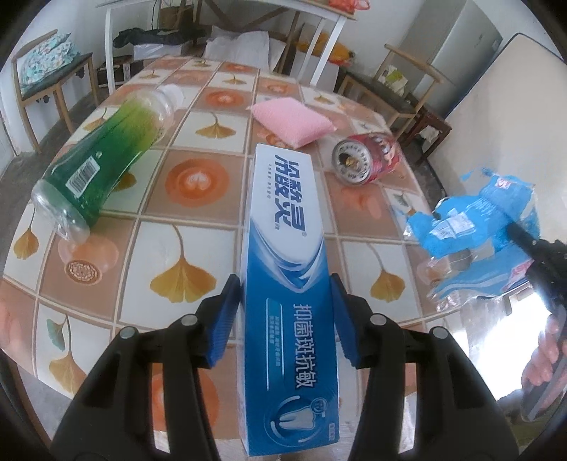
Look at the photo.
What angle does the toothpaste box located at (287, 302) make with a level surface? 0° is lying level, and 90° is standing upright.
3 degrees
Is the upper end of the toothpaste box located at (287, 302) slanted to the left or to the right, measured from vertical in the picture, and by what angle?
Left by 3 degrees
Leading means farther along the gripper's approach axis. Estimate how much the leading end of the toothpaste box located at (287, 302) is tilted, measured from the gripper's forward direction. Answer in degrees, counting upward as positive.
39
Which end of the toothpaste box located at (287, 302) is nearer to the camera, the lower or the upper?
Lower
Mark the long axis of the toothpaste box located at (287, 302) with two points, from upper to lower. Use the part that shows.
(280, 143) and (294, 456)
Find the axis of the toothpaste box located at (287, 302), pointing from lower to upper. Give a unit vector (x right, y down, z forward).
x=-0.03, y=-0.82, z=0.57
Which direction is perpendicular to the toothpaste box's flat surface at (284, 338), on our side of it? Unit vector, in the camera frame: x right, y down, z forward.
x=0.27, y=-0.58, z=-0.77
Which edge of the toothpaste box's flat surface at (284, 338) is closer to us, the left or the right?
Left
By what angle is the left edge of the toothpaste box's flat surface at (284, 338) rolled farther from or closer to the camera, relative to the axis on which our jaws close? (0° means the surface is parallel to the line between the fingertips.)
Closer by 15 degrees
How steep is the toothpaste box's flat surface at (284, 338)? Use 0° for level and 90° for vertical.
5 degrees
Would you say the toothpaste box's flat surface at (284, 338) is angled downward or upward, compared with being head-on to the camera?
Up
